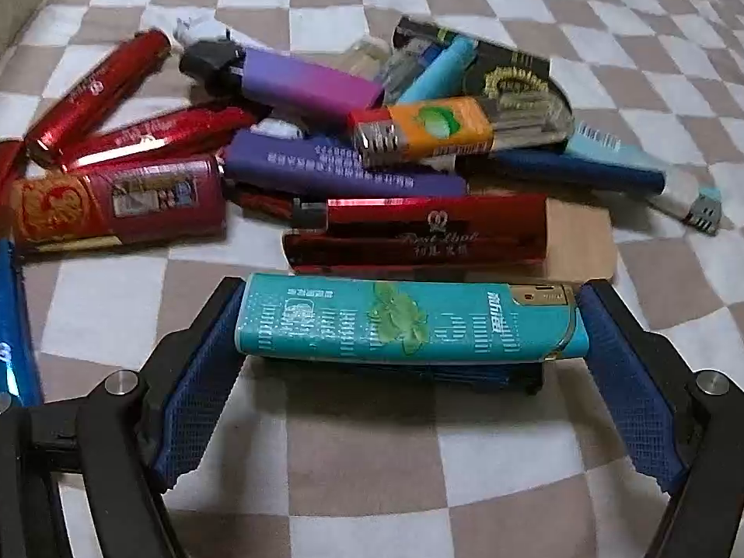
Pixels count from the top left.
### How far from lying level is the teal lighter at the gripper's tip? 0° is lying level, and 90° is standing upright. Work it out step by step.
Ends: right [588, 322]; left [236, 312]
Axis, left to right (right, down, forward): [1.00, 0.05, -0.02]
Up: [0.09, -0.45, -0.89]
Result: 5 deg

